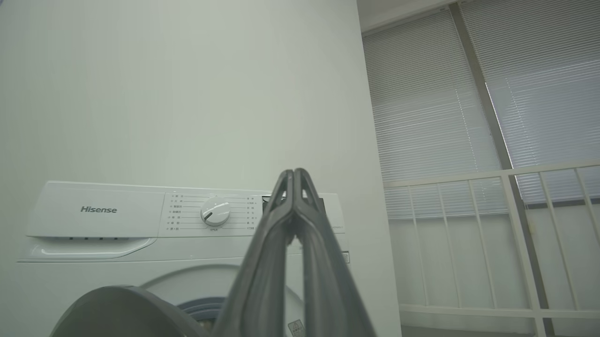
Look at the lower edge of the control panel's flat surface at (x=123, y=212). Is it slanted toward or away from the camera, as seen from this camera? toward
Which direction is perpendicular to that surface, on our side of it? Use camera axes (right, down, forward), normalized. x=0.42, y=-0.36, z=-0.83
